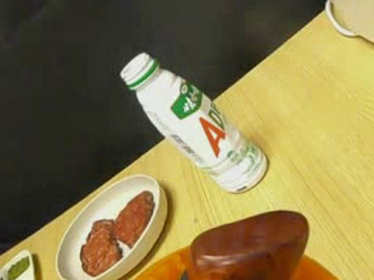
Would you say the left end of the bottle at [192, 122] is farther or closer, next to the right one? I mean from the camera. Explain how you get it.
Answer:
Ends: left [128, 61]; right [257, 182]
Axis, right to left (right, down, forward): [-0.66, -0.68, -0.32]
Result: Closer.
